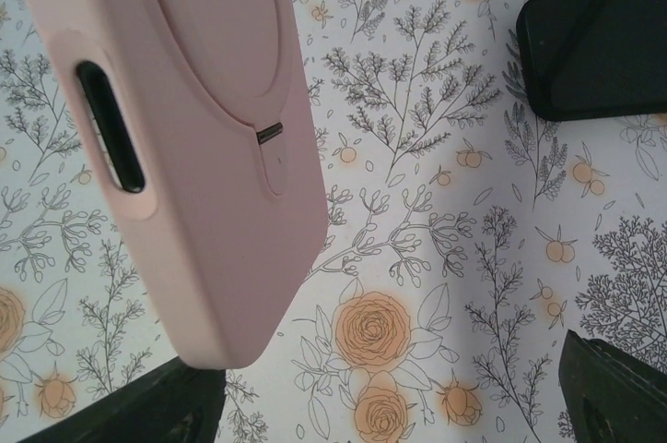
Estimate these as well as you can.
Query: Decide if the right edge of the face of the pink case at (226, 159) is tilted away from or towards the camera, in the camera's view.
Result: away
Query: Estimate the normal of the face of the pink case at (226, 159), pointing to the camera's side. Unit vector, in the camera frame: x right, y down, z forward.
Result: x=0.94, y=0.01, z=-0.34
